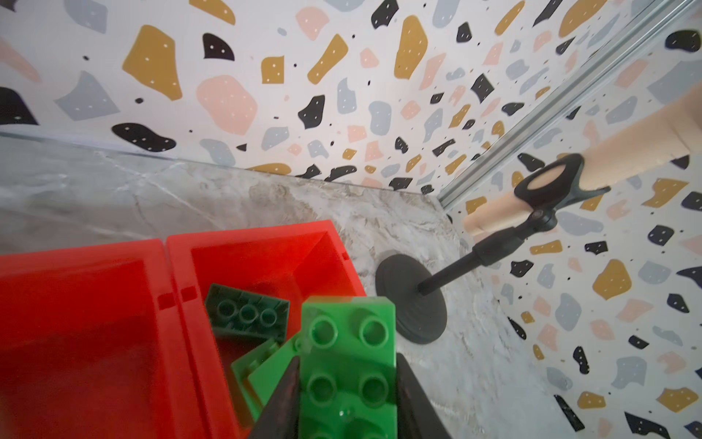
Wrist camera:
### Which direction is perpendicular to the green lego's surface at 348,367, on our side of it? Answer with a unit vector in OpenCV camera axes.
(0.00, -0.19, -0.98)

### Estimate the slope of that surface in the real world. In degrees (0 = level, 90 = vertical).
44°

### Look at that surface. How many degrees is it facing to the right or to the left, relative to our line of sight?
to the left by 1°

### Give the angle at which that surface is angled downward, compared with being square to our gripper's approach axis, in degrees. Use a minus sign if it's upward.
-35

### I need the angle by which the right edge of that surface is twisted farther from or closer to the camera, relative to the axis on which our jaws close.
closer to the camera by 2°

